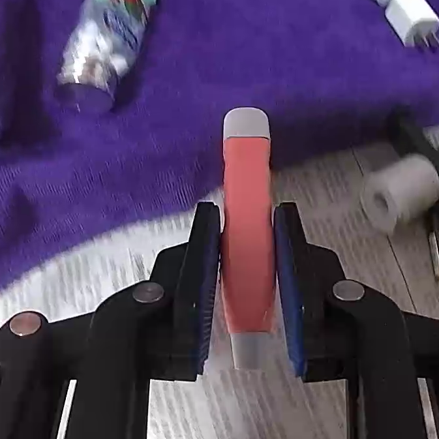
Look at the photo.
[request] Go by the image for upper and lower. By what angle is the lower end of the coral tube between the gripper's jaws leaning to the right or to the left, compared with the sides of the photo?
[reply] 0 deg
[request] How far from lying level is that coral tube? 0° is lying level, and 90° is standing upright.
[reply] 7 deg
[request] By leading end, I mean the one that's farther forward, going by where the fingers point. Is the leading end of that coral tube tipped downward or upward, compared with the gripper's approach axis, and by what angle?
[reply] 45 deg upward
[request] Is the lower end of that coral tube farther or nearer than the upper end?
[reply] nearer
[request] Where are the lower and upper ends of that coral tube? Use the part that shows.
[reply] (247, 368) and (247, 107)
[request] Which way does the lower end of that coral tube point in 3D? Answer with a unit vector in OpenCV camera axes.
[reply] (-0.03, 0.97, -0.24)
